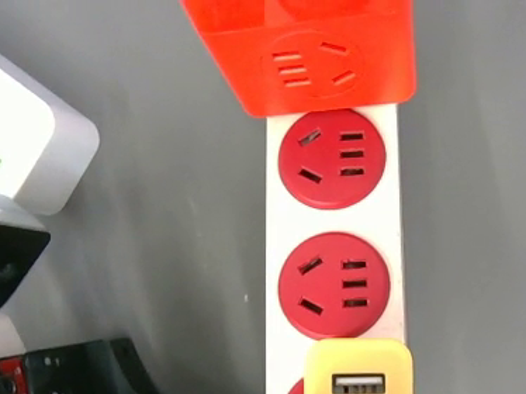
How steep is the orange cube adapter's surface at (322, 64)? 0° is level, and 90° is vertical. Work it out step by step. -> Normal (right, down, forward): x=-0.01, y=0.80, z=-0.60
Up: x=-0.30, y=-0.12, z=-0.95
Result: 62 degrees
